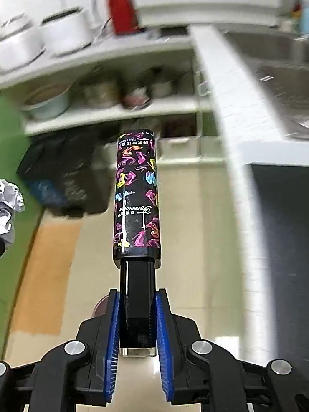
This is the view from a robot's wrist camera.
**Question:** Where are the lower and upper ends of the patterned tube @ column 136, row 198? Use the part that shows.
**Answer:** column 136, row 268 and column 137, row 129

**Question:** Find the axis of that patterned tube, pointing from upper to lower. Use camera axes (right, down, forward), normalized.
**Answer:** x=0.02, y=0.89, z=-0.46

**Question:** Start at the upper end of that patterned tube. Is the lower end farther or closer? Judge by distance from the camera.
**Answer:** closer

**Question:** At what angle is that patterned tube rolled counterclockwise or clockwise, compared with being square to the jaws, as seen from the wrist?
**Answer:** 0°

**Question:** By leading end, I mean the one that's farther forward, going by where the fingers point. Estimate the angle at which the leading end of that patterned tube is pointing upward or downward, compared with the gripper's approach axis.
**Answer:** upward by 54°

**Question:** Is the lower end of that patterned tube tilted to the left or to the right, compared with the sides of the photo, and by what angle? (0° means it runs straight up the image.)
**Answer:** 0°

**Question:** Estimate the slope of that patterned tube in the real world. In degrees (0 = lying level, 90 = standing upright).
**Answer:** 12°

